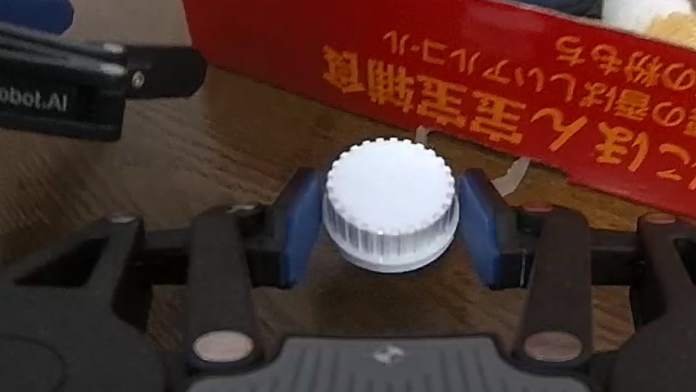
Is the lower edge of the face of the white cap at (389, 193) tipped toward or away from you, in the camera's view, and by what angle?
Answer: toward by 40°
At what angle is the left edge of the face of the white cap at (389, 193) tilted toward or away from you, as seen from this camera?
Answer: away by 1°
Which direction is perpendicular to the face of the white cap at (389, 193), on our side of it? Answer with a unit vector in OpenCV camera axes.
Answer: x=-0.06, y=-0.65, z=-0.76
